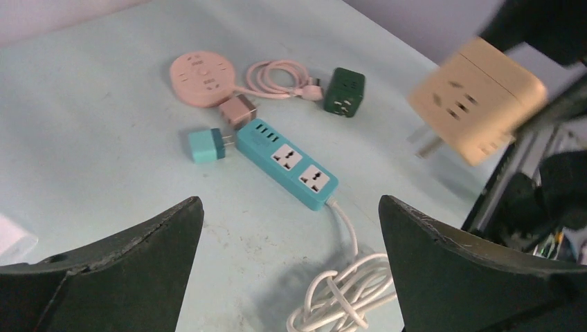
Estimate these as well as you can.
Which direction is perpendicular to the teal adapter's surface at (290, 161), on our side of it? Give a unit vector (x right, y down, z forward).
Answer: x=0.18, y=-0.51, z=-0.84
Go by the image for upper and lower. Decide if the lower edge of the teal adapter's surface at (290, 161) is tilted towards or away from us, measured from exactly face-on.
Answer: towards
